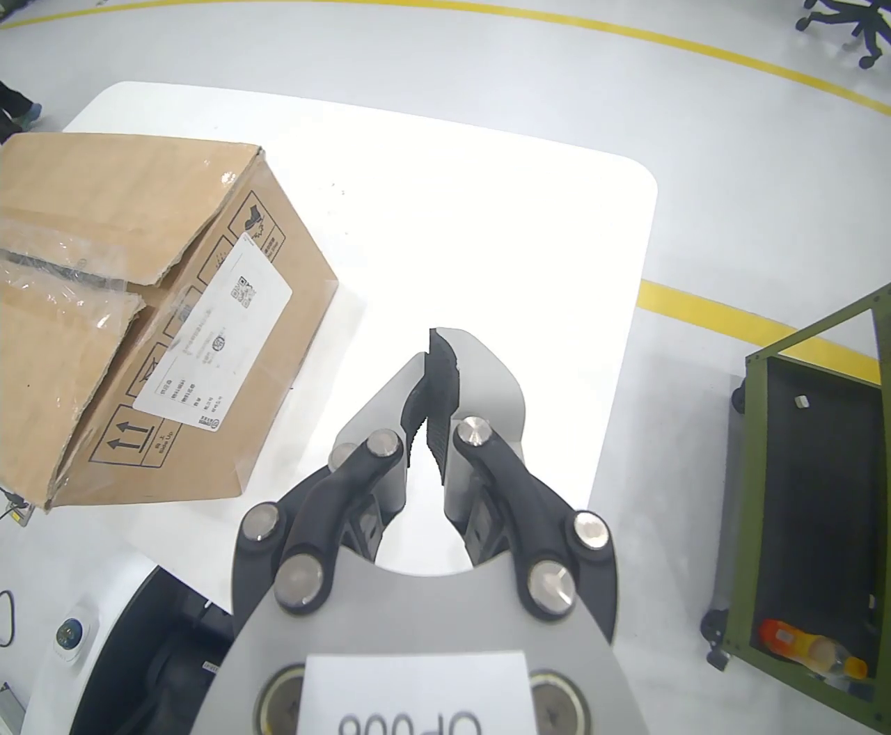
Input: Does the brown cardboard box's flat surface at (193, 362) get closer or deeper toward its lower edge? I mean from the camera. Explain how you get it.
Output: Normal (right, down, forward): [0.96, 0.27, -0.11]
Result: deeper
